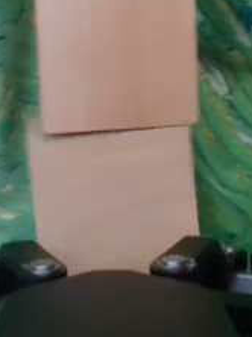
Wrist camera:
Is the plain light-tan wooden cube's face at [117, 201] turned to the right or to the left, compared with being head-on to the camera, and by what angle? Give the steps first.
Normal (right, down, forward): [0.14, 0.21, -0.97]
Result: Right by 7°.
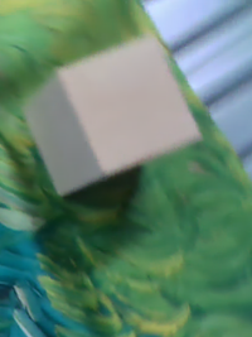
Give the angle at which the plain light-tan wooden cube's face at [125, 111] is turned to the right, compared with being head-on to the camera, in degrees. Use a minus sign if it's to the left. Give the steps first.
Normal (right, down, forward): [0.47, -0.22, -0.86]
Result: 29
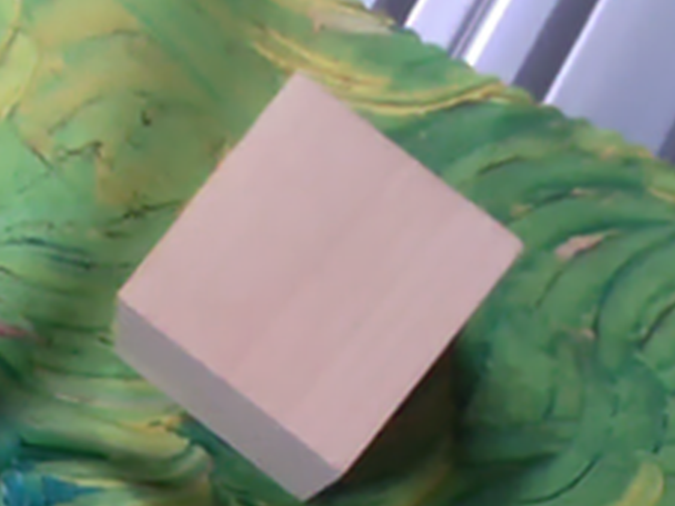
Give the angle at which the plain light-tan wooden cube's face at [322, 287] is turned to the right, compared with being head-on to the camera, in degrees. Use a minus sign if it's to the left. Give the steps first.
Normal (right, down, forward): [0.16, -0.27, -0.95]
Result: 9
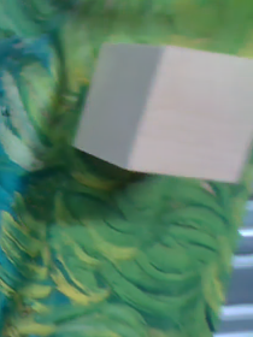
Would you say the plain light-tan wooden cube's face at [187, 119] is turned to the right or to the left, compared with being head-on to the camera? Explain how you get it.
Normal (right, down, forward): [0.49, 0.28, -0.82]
Result: Right.
